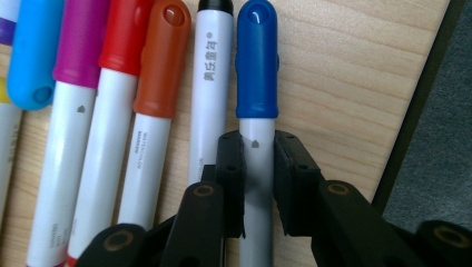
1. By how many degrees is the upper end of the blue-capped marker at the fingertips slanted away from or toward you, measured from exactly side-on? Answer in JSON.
{"direction": "toward", "degrees": 7}
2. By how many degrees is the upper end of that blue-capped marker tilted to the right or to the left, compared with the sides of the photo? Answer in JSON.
{"direction": "none", "degrees": 0}
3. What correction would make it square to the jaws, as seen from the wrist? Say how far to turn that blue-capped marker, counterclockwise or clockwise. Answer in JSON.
{"turn": "CW", "degrees": 1}
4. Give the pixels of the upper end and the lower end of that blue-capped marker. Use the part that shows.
x=257, y=0 and x=259, y=266
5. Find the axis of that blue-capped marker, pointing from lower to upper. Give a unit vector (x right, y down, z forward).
[-0.02, -1.00, -0.09]
